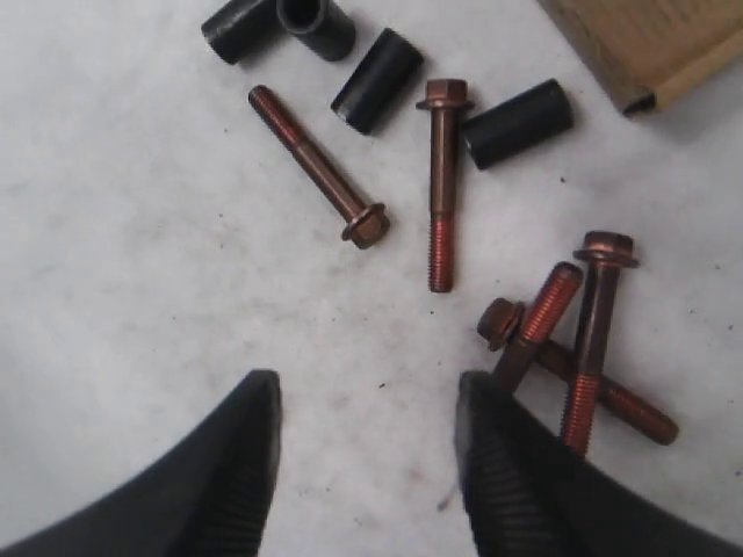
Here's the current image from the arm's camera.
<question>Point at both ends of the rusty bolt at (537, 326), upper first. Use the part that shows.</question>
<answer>(574, 265) and (500, 387)</answer>
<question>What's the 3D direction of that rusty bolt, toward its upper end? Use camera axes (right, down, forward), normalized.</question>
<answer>(0.34, -0.81, -0.47)</answer>
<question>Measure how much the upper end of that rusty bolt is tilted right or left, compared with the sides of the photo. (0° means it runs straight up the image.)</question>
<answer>31 deg right</answer>
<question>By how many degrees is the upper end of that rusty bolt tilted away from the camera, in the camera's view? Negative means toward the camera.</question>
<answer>-25</answer>
